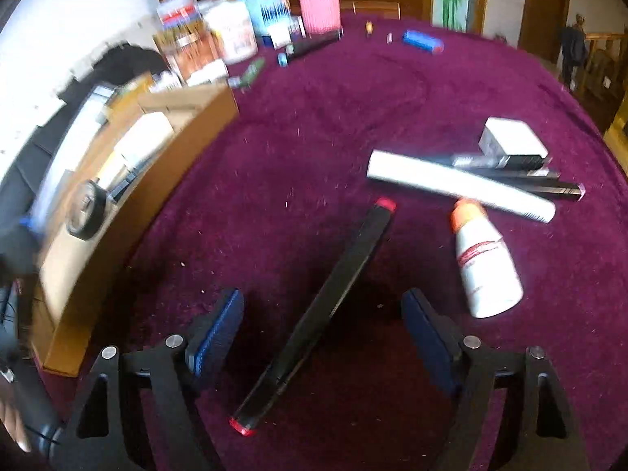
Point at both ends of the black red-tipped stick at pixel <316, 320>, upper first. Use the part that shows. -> <388, 200> and <237, 431>
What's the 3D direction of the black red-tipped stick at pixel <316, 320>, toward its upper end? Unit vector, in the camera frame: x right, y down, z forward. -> (0.54, -0.75, 0.39)
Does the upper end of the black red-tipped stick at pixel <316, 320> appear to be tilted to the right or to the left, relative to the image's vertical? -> right
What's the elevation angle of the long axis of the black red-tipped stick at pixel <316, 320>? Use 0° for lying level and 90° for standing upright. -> 2°
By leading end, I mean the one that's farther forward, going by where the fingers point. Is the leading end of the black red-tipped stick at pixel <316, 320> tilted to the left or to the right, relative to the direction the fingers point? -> right
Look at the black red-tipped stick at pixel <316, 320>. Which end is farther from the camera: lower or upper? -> upper
